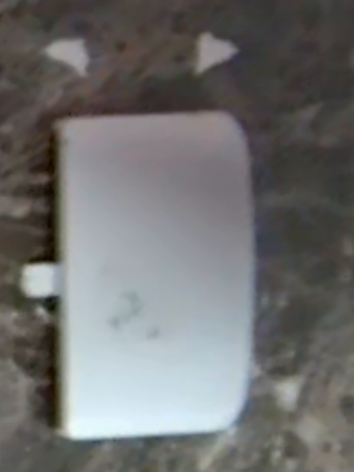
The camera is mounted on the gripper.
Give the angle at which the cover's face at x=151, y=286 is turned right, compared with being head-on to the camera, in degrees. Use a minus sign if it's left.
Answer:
48
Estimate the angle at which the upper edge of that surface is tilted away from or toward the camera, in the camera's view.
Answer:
Toward by 4 deg.
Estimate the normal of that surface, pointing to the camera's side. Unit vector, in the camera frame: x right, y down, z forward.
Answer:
[0.76, 0.02, -0.65]
